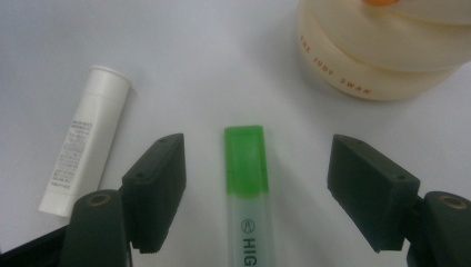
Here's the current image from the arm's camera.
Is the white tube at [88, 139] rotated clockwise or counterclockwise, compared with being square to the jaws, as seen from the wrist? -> clockwise
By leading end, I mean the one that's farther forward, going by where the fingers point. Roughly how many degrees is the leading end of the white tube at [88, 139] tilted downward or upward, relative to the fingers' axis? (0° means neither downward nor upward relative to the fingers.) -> 59° upward
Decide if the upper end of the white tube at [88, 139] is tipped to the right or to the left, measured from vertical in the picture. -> to the right
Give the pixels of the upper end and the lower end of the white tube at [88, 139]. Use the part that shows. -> [113, 71] and [60, 215]
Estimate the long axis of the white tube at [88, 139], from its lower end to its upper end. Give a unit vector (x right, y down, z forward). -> x=0.22, y=-0.95, z=0.23
